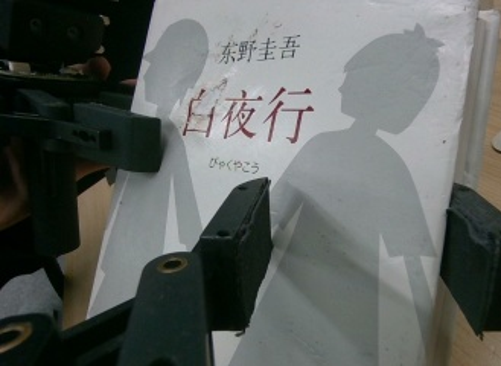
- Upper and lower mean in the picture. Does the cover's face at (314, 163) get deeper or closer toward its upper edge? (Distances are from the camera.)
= Deeper.
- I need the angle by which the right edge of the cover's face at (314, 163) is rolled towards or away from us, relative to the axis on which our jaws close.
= Towards us by 29 degrees.
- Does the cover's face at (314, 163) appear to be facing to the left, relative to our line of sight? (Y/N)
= Y
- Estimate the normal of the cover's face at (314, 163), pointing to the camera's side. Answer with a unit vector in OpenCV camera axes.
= (-0.65, -0.16, -0.74)
